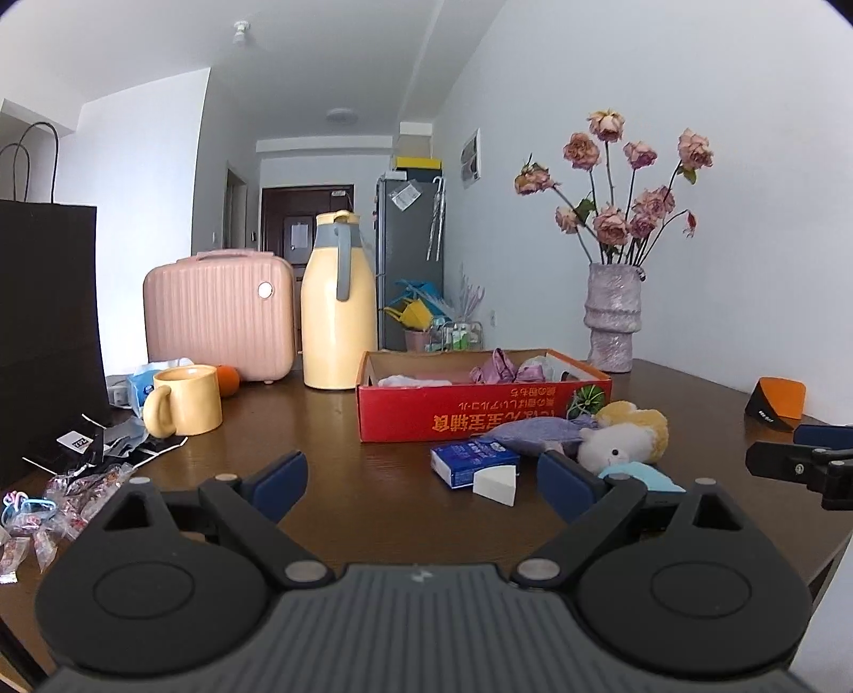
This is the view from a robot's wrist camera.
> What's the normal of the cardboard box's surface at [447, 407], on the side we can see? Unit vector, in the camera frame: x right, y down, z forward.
[0.14, 0.22, -0.97]
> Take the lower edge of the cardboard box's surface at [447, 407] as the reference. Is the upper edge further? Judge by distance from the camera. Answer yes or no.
No
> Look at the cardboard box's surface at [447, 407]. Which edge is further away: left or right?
The right edge
